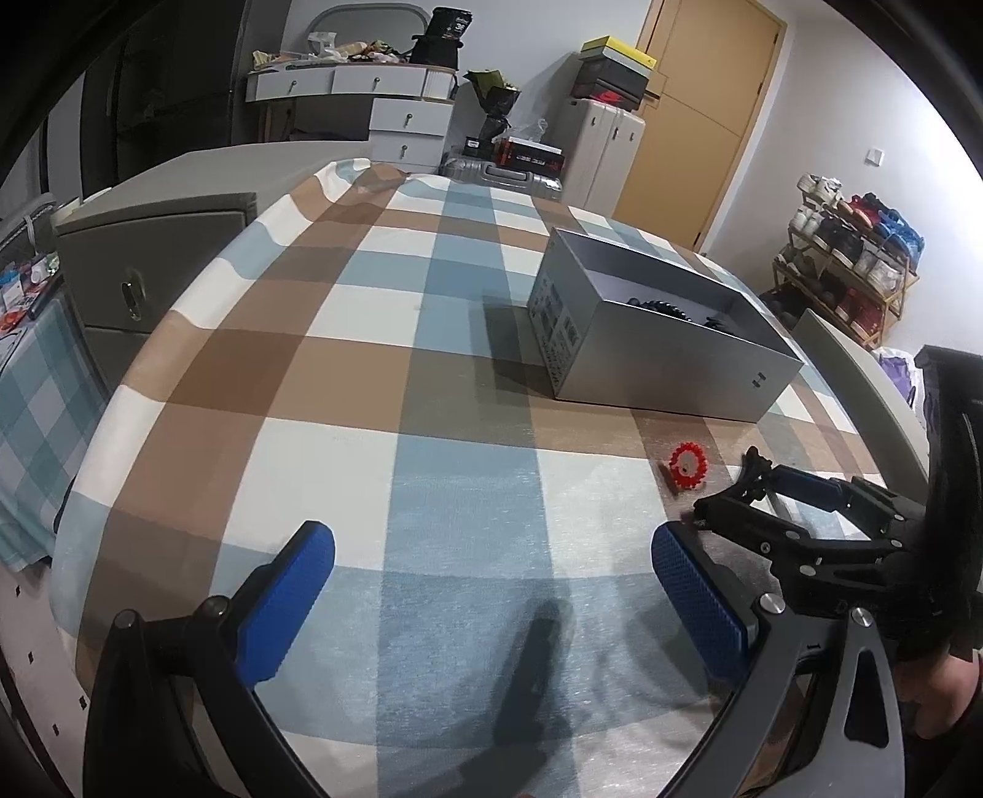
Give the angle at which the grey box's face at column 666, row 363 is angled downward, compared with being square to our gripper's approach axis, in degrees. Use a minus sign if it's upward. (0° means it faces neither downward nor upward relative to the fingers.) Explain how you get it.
Normal (right, down, forward): (0.10, 0.71, -0.70)
Fingers: (-0.01, -0.21, 0.98)
Result: 33
